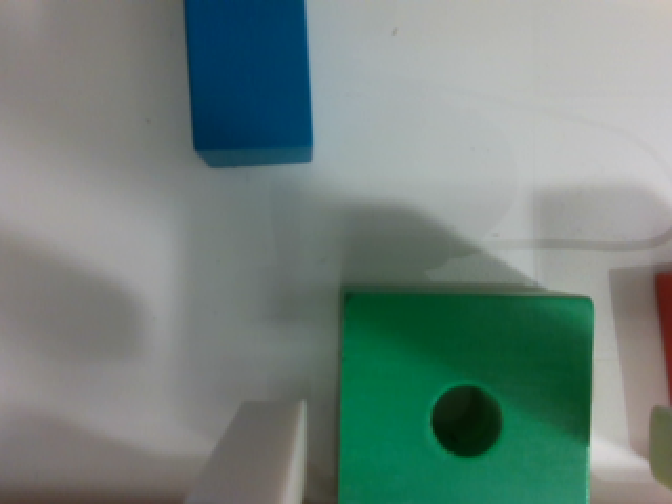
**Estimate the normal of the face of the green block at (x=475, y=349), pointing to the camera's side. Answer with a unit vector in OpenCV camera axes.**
[0.00, 0.07, -1.00]

